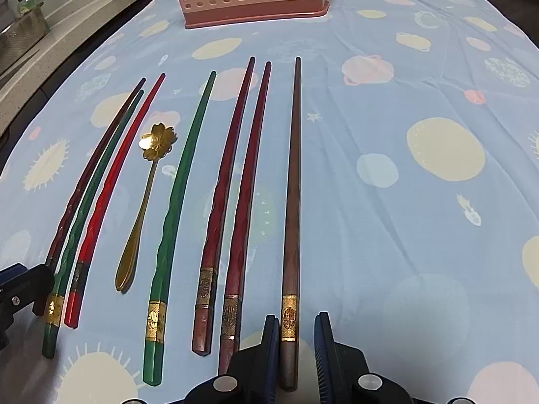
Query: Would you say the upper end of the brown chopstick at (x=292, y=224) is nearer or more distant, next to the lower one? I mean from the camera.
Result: more distant
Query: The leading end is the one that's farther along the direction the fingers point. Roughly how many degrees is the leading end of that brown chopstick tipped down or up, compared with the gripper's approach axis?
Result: up by 49 degrees
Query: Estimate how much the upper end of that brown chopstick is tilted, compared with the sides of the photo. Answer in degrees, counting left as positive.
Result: -2
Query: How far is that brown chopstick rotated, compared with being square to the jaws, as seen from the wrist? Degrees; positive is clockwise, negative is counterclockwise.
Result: 1
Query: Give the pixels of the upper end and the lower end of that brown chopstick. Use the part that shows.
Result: (x=298, y=57) and (x=288, y=391)
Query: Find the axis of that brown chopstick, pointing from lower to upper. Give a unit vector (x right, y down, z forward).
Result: [0.06, -0.82, 0.58]
